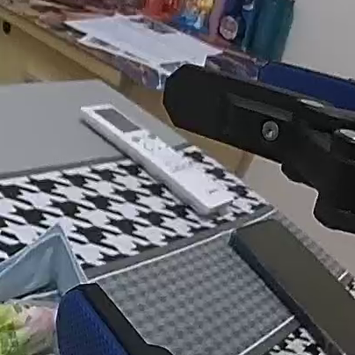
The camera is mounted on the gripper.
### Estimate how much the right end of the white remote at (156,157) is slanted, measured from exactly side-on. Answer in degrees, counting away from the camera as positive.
-30

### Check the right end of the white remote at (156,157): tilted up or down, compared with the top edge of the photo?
Down

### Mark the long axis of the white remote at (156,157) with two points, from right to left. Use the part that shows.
(225,211) and (83,105)

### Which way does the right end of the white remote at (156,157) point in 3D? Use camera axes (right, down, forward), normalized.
x=0.73, y=0.52, z=-0.43

